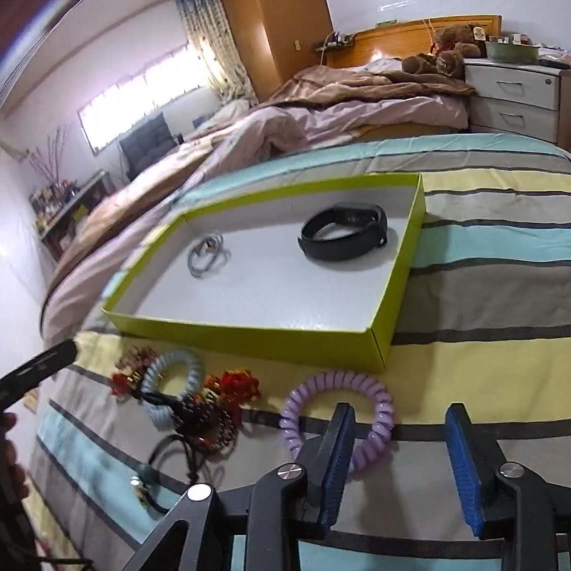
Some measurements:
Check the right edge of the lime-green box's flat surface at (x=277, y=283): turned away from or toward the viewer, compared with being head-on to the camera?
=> Toward
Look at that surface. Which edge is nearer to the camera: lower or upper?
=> Lower
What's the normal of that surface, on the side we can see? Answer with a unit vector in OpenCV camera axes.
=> (-0.40, -0.69, -0.60)
